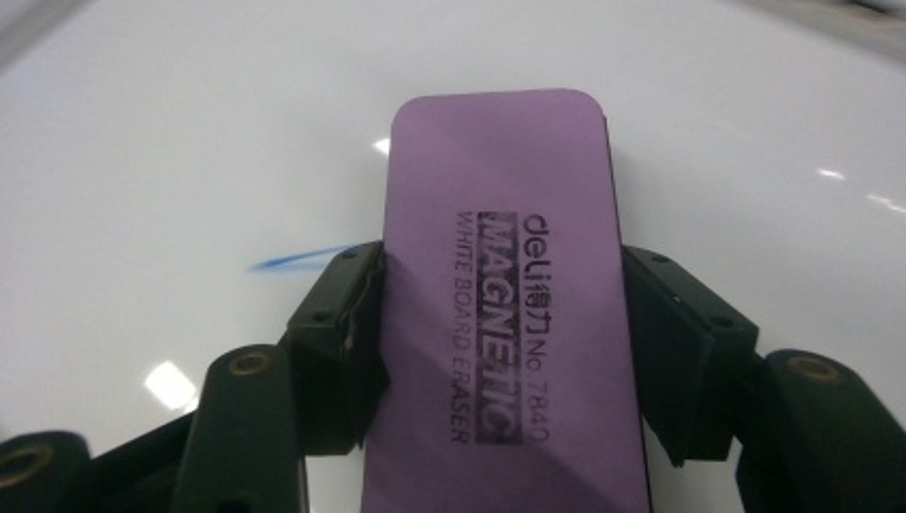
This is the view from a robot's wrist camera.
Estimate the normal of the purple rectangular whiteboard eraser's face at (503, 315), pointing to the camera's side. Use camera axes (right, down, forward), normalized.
[-0.10, -0.30, -0.95]
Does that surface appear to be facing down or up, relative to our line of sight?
up
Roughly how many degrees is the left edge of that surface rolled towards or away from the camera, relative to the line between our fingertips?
6° away from the camera
